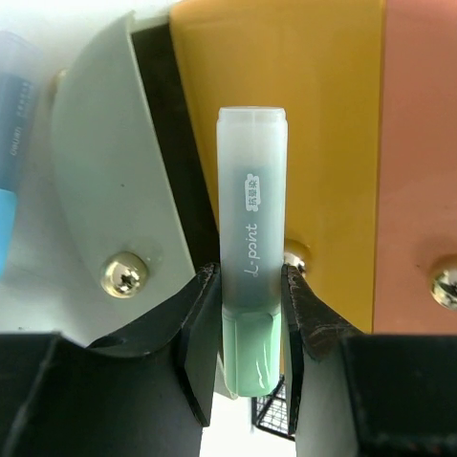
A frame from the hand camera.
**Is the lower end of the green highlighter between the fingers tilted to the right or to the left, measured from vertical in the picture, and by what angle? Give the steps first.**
Ends: lower [252, 396]; upper [251, 107]
Result: 0 degrees

